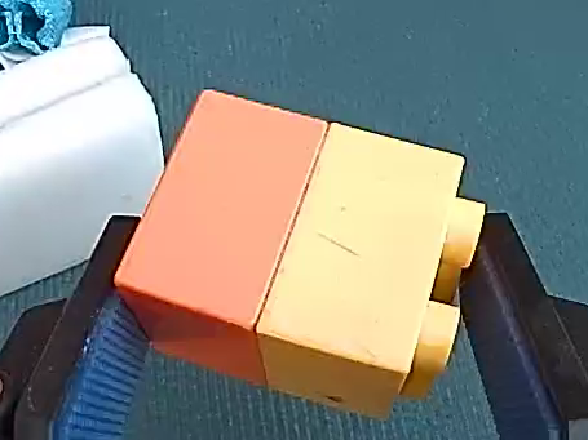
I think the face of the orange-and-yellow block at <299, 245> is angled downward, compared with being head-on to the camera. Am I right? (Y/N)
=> N
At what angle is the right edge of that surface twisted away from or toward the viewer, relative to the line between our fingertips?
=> 0°.
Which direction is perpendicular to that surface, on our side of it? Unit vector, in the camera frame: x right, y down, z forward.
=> [0.00, -0.41, -0.91]
